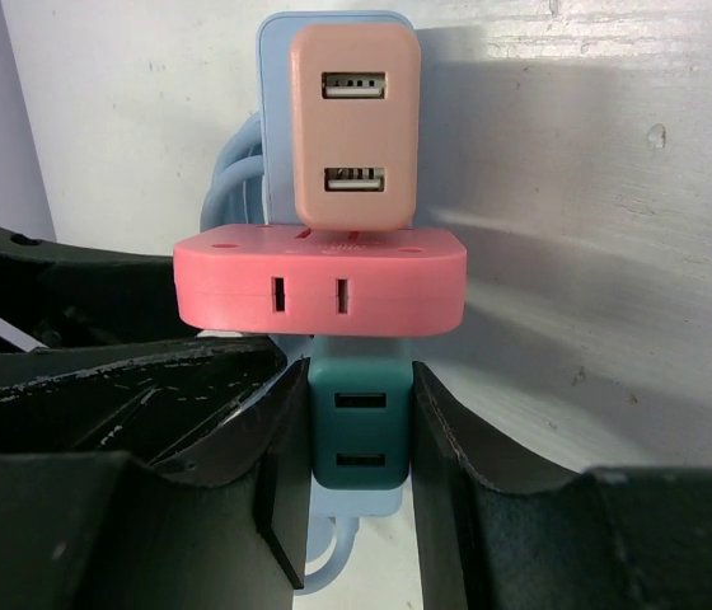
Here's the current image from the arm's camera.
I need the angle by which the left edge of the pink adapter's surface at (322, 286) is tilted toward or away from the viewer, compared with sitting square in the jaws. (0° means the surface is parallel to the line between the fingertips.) 3 degrees toward the viewer
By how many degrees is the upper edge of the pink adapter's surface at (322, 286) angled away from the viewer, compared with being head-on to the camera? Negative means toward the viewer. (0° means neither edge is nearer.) -12
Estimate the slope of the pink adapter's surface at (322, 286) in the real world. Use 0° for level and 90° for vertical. 51 degrees
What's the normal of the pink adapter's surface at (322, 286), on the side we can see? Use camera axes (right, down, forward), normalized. [0.04, 0.24, -0.97]
